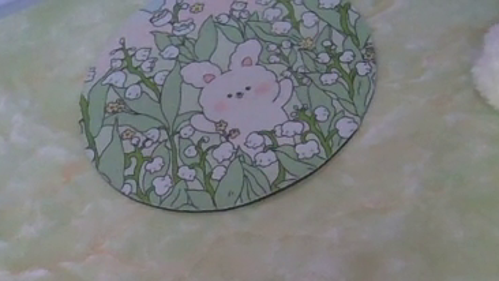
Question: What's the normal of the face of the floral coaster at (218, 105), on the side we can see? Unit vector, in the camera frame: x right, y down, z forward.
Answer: x=-0.18, y=-0.63, z=-0.76

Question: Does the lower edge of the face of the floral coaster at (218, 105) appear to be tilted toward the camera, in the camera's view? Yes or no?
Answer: Yes

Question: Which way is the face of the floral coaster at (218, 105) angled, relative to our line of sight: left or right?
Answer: Left

